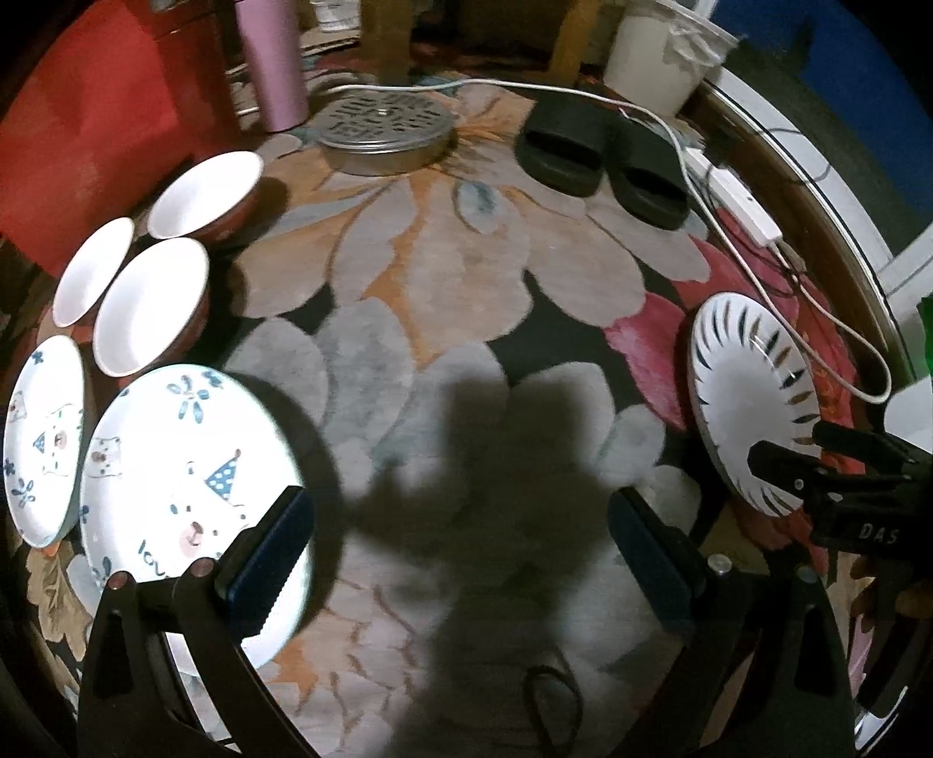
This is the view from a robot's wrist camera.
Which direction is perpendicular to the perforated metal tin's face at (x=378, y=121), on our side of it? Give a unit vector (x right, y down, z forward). (0.12, -0.38, -0.92)
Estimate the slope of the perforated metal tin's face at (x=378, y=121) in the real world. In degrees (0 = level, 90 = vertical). 1°
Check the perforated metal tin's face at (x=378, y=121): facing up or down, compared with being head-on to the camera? up
